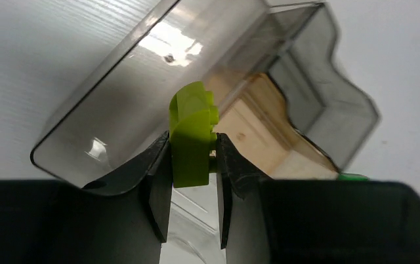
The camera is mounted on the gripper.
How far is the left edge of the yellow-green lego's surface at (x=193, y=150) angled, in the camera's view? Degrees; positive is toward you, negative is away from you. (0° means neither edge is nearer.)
5
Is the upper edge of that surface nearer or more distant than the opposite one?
Nearer.
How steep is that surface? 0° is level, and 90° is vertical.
18°.
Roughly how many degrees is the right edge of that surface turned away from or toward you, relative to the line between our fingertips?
7° away.
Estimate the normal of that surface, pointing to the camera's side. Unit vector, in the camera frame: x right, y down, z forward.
(0.13, 0.48, -0.87)
